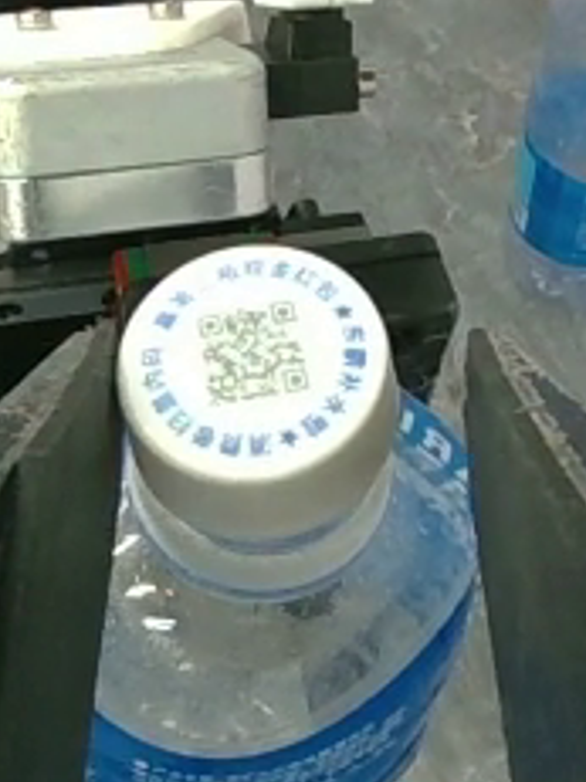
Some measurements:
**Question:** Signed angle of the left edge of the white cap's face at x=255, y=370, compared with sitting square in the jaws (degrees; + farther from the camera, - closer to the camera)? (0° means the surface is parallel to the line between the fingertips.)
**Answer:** 3

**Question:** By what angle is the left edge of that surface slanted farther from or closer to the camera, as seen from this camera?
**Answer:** Farther by 6 degrees.

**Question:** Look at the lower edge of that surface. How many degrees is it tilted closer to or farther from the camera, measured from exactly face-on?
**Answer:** Closer by 29 degrees.

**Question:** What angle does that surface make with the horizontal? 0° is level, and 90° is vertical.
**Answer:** 3 degrees.

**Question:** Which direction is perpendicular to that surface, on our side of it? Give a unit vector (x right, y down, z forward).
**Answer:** [-0.07, -0.47, -0.88]

